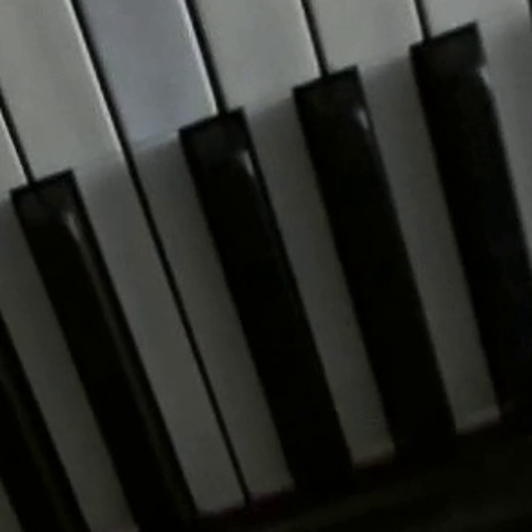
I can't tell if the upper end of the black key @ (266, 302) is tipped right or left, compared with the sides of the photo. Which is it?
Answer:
Left
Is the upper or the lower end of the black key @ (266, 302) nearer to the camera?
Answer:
Upper
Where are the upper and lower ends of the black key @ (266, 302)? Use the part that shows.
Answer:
(206, 119) and (325, 484)
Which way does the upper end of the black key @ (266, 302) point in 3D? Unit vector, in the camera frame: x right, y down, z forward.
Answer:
[-0.29, -0.88, -0.37]
